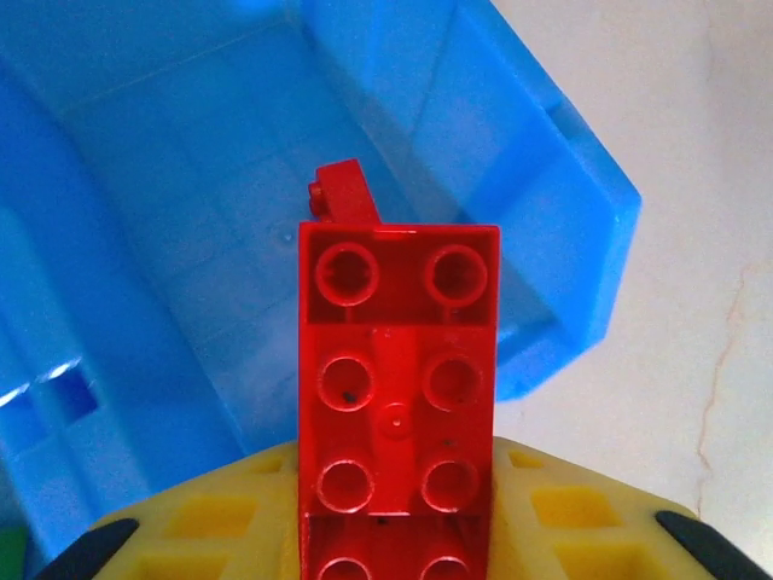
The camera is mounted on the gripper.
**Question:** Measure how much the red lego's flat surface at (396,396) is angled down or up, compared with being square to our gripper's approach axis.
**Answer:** up by 25°

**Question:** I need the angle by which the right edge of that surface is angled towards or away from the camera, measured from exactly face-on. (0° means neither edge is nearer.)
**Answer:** away by 4°

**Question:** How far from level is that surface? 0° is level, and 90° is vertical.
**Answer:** 16°

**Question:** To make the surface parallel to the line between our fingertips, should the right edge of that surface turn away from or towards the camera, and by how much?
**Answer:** turn it towards the camera by 4°

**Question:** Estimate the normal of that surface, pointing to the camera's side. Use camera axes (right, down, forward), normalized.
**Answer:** [0.05, 0.01, -1.00]

